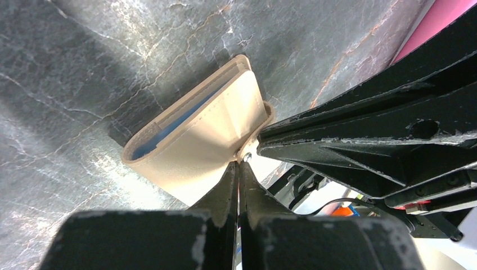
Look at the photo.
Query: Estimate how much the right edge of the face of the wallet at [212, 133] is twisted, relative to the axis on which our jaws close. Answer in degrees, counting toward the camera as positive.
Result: -35
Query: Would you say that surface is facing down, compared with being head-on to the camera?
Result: yes
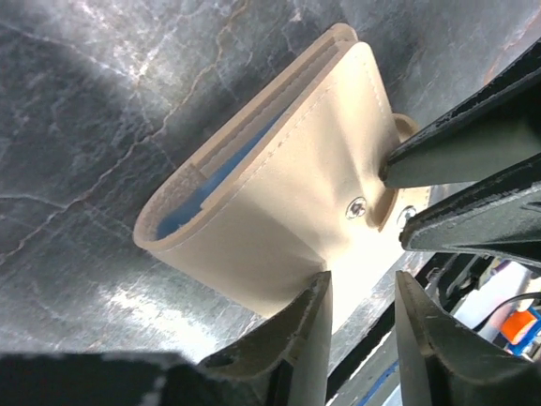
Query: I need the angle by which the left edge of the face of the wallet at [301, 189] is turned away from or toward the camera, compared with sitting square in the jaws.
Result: 45° toward
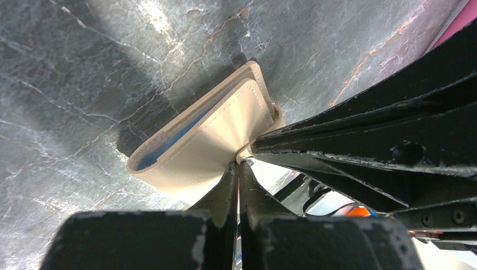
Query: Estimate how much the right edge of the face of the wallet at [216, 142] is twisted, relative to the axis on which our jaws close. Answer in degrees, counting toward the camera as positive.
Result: -34
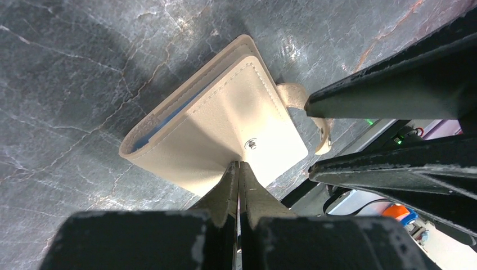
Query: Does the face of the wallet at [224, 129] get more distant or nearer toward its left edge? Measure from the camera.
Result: nearer
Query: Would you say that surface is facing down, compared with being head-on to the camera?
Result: yes
